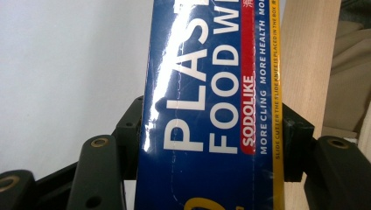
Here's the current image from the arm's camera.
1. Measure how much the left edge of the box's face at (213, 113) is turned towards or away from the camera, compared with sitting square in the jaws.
3 degrees away from the camera.
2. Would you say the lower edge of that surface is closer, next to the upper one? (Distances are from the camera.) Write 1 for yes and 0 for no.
1
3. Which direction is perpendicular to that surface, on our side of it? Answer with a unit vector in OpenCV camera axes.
[-0.05, -0.20, -0.98]
